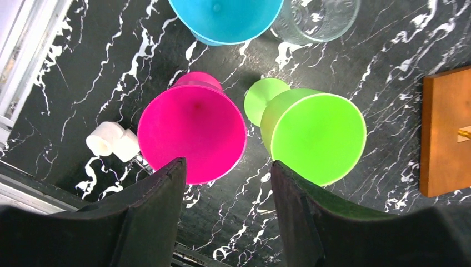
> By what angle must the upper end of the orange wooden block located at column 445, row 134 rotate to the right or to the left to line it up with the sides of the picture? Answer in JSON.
{"turn": "none", "degrees": 0}
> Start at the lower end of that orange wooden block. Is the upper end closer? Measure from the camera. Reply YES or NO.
YES
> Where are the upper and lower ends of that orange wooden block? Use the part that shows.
column 445, row 69 and column 445, row 199
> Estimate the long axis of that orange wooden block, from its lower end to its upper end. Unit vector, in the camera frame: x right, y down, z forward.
[-0.29, -0.90, -0.32]
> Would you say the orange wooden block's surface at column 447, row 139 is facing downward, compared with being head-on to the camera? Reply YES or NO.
YES
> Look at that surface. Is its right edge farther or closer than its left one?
farther
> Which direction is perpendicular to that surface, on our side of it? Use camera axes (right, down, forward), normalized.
[0.12, 0.31, -0.94]
